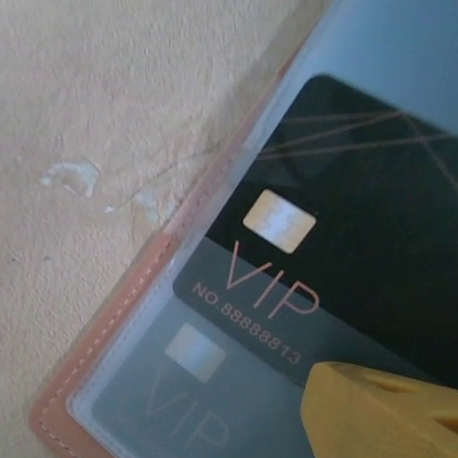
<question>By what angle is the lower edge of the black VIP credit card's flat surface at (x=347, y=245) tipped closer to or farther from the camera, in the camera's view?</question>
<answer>closer to the camera by 4 degrees</answer>
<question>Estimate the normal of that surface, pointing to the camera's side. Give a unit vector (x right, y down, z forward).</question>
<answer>x=-0.03, y=-0.10, z=-0.99</answer>
